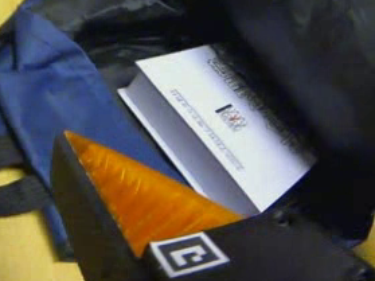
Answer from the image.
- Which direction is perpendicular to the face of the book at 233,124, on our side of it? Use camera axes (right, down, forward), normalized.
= (0.57, -0.44, -0.69)
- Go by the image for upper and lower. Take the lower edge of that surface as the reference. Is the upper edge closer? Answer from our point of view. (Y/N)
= N
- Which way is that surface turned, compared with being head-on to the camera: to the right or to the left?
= To the right.
